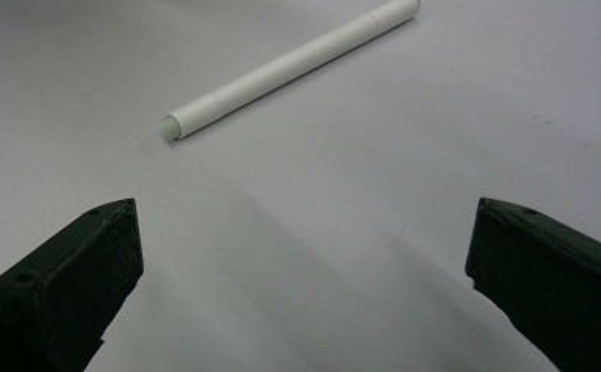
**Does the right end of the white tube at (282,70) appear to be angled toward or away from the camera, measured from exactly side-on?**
away from the camera

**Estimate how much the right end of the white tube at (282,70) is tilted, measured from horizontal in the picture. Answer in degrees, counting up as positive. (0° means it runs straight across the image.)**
27

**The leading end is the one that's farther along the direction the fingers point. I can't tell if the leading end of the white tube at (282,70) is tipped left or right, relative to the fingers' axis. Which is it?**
right

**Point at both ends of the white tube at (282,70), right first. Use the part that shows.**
(419,2) and (163,131)

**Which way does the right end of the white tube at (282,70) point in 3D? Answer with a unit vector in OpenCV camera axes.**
x=0.85, y=-0.48, z=0.22

